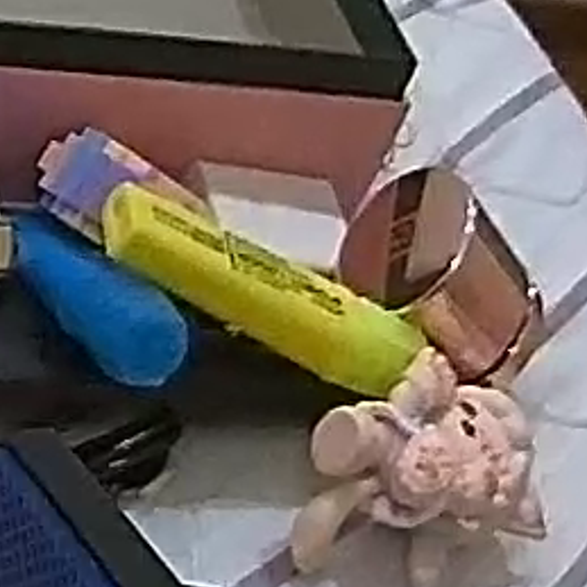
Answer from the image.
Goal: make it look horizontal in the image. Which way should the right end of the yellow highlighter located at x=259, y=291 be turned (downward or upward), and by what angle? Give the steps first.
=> Ends: right x=414, y=371; left x=100, y=212
Result: turn it 27° upward
